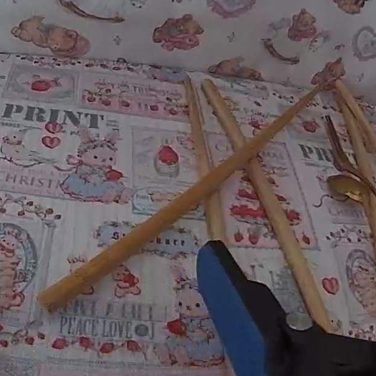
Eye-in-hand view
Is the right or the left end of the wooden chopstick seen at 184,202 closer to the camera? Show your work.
Ends: right 317,87; left 41,305
Axis, left to right (right, down, forward): (0.62, -0.47, 0.62)
Result: Left.
